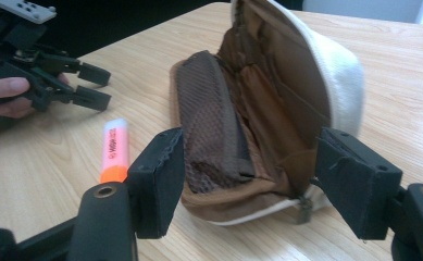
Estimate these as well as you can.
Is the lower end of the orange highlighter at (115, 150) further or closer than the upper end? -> Closer.
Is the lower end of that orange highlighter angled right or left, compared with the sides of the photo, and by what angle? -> 3° left.
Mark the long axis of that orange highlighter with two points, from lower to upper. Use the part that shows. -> (113, 182) and (116, 118)
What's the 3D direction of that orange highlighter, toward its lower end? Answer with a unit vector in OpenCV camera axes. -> (0.26, 0.61, -0.75)
